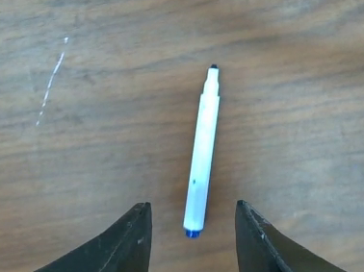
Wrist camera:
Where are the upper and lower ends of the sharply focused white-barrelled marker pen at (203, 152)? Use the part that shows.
(213, 64) and (192, 238)
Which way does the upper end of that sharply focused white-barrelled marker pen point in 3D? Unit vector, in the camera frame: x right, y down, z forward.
(0.11, -0.99, -0.09)
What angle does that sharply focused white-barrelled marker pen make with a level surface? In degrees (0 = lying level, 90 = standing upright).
3 degrees.
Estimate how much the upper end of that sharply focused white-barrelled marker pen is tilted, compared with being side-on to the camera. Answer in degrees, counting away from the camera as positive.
-8
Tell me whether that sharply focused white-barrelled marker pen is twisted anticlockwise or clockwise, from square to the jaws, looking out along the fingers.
Clockwise.
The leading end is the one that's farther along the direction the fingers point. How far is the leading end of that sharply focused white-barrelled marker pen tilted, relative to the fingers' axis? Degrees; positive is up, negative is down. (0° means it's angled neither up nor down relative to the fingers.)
50
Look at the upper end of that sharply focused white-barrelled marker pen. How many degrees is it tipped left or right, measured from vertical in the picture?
7 degrees right.
